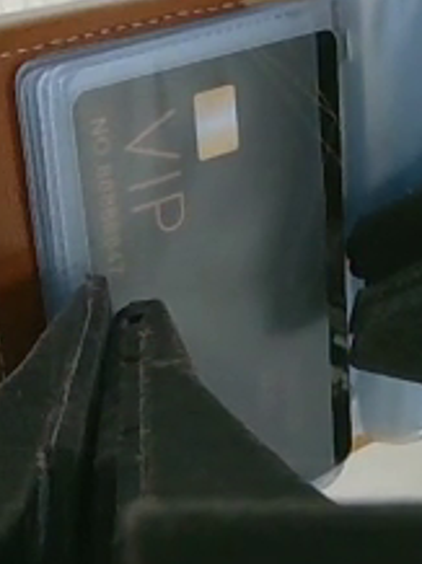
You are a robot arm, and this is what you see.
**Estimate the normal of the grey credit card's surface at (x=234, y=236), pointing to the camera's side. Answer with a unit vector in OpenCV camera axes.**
x=0.62, y=0.28, z=-0.73

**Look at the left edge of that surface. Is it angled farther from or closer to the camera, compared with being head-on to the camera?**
closer to the camera

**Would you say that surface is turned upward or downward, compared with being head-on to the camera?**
downward

